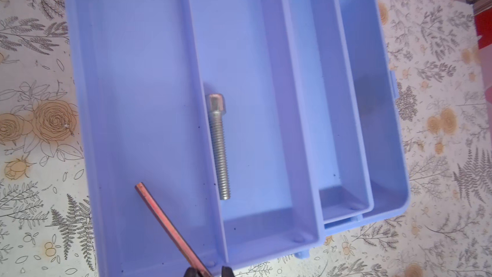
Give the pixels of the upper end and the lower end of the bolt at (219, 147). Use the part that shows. (213, 93) and (224, 199)
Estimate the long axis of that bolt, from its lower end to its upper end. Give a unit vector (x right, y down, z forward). [-0.12, -0.99, 0.10]
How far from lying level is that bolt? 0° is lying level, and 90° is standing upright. 3°
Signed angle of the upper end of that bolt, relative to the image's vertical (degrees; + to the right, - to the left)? -6
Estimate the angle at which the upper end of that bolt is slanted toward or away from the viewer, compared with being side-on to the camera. 5° away
